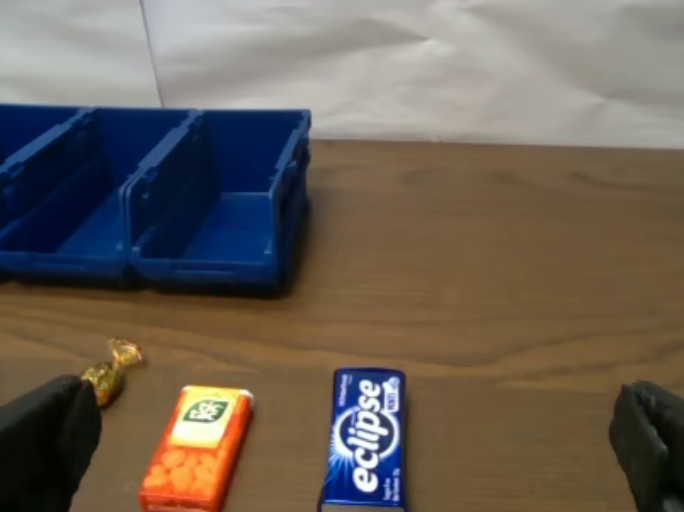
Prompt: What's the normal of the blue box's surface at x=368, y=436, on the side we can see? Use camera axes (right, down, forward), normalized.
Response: [-0.01, -0.82, -0.58]

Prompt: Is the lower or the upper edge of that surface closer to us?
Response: the lower edge

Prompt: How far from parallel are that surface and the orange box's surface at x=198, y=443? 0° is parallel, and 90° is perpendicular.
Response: 0°

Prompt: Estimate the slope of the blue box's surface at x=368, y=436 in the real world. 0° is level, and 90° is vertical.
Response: 1°

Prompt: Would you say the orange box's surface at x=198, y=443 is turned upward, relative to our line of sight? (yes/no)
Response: yes

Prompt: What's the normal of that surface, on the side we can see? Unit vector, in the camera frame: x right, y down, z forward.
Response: [-0.01, -0.82, -0.58]

